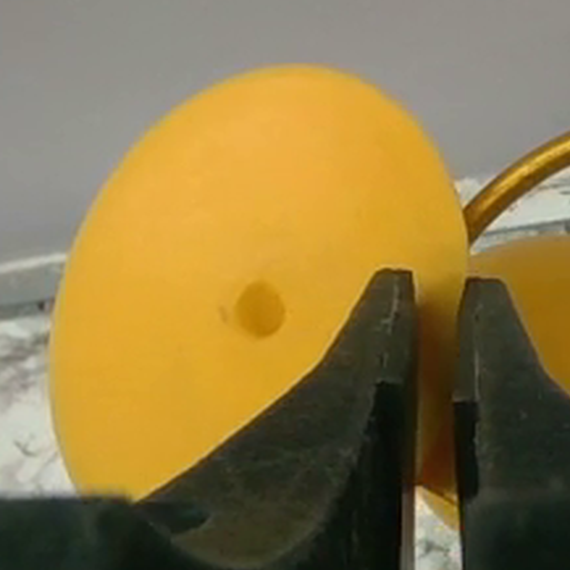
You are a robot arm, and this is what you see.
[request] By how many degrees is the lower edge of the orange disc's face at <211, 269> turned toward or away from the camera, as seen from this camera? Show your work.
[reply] Normal (right, down, forward): [-0.50, -0.19, -0.85]
Result: 14 degrees toward
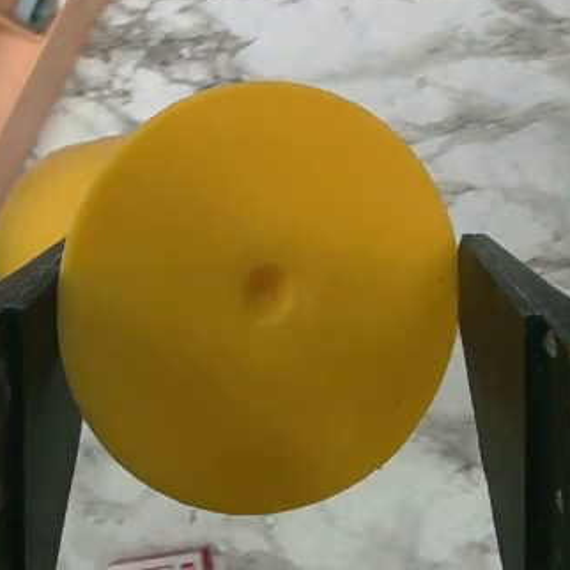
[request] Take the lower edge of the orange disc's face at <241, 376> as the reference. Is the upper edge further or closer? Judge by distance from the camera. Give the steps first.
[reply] Normal (right, down, forward): [0.21, 0.08, -0.97]
Result: closer
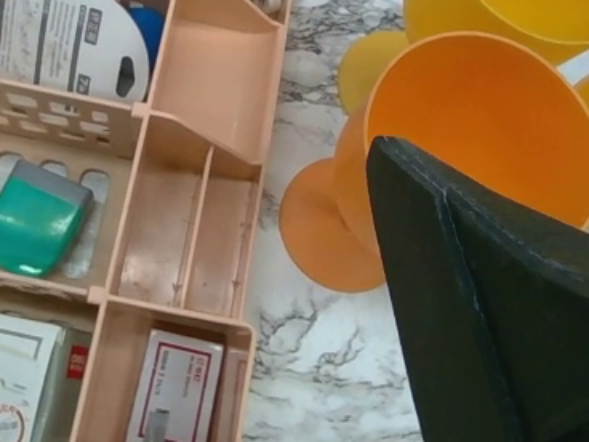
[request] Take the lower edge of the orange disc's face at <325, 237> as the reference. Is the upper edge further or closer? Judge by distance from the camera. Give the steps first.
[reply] Normal (right, down, forward): [0.21, -0.16, -0.96]
Result: further
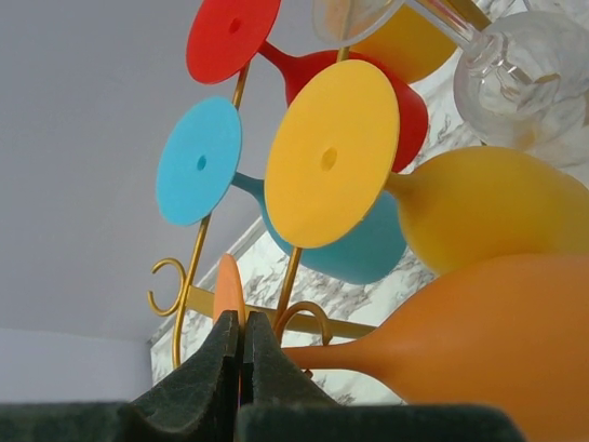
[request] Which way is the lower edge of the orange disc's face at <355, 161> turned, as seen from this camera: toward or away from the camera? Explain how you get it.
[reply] Normal (right, down, forward): [-0.70, -0.22, -0.68]
Result: toward
